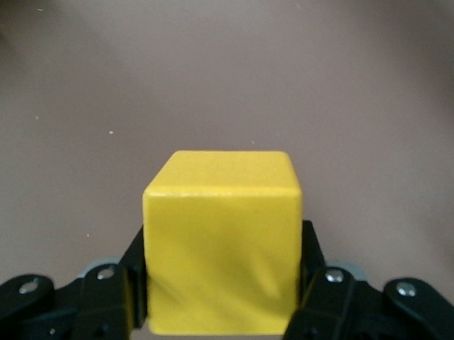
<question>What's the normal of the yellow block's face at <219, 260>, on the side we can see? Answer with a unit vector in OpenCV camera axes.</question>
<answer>(-0.10, 0.28, -0.96)</answer>
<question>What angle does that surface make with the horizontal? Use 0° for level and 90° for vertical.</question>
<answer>2°</answer>
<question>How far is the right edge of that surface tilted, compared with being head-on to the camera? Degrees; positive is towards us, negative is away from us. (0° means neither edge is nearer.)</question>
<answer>7</answer>
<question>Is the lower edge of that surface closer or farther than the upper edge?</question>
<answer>farther</answer>
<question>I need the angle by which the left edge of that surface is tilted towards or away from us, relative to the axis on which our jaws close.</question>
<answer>2° away from us</answer>
